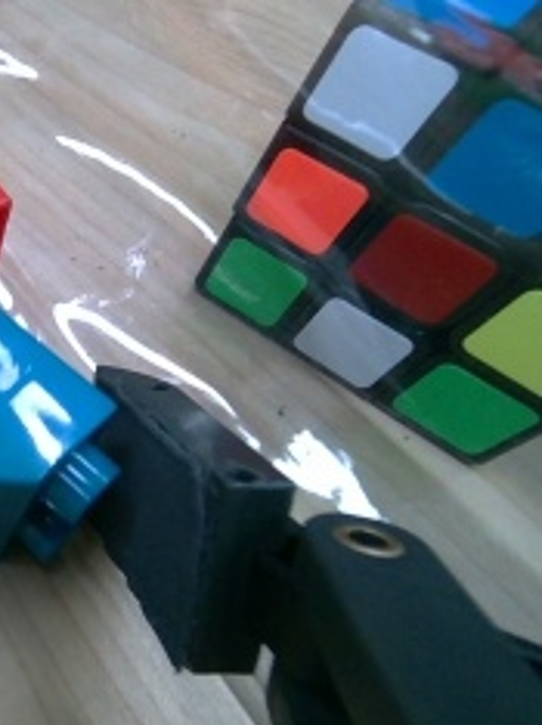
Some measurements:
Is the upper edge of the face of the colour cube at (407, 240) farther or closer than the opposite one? closer
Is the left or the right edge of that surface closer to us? right
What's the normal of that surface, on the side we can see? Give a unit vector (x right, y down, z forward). (-0.43, 0.58, -0.69)
